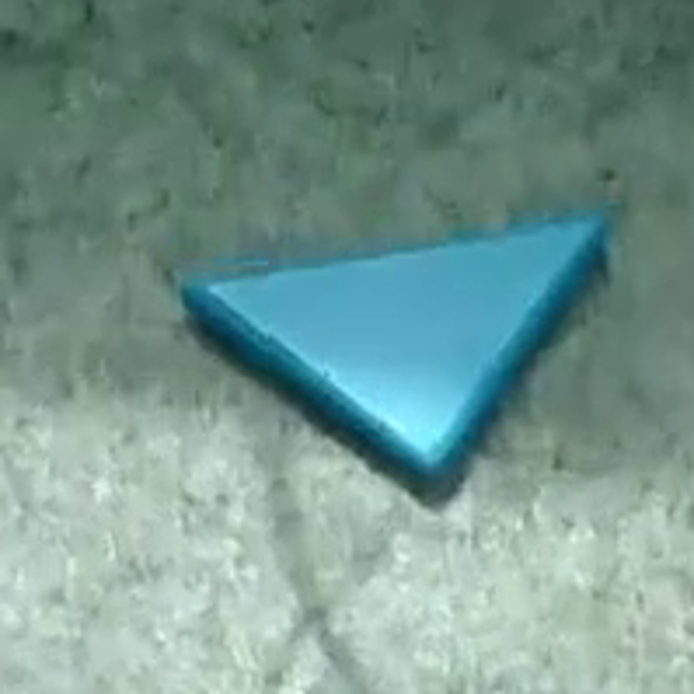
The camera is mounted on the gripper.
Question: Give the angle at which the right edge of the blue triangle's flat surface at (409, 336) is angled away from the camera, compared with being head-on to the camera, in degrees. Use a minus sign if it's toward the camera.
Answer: 0

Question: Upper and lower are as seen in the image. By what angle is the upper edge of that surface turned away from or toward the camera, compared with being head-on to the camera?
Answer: 18 deg away

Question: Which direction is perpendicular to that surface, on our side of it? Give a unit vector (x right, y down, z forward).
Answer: [-0.03, -0.30, -0.95]

